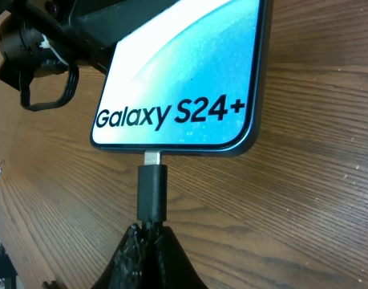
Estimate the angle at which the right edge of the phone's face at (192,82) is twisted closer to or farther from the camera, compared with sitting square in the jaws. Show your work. Normal (right, down, forward): (-0.52, -0.31, -0.80)
Line between the fingertips: (1.00, 0.01, 0.10)
Result: 37 degrees closer to the camera
